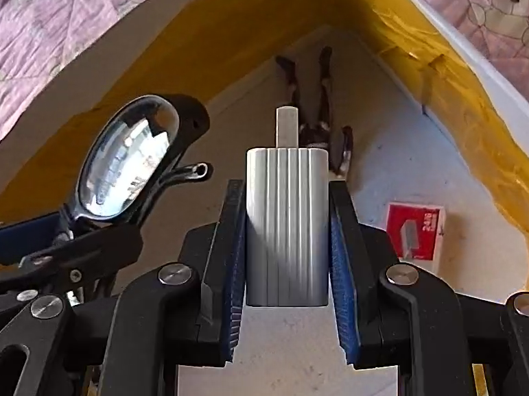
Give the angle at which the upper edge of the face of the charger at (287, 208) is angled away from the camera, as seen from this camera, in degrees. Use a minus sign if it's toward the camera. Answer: 6
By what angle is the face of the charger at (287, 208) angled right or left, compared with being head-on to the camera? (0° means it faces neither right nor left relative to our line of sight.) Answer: left by 2 degrees
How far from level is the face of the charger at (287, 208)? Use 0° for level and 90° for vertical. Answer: 14 degrees
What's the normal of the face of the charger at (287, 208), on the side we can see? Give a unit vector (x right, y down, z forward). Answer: x=-0.09, y=-0.13, z=-0.99
